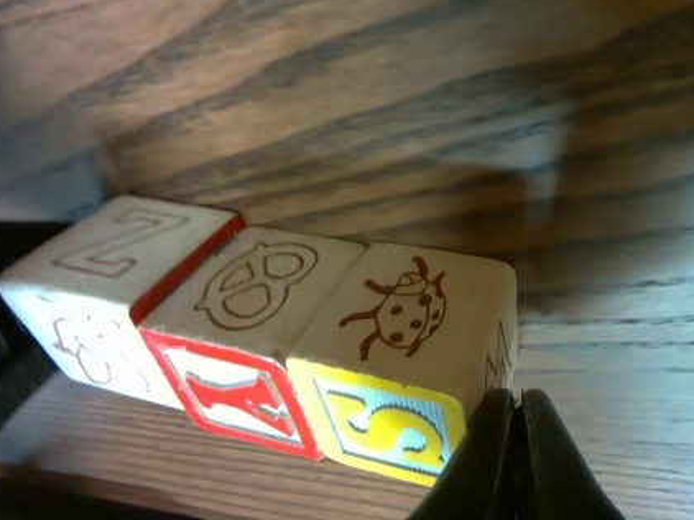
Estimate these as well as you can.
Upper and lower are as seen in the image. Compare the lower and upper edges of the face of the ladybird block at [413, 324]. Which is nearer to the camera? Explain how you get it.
Normal (right, down, forward): x=-0.19, y=-0.75, z=-0.63
Result: Lower.
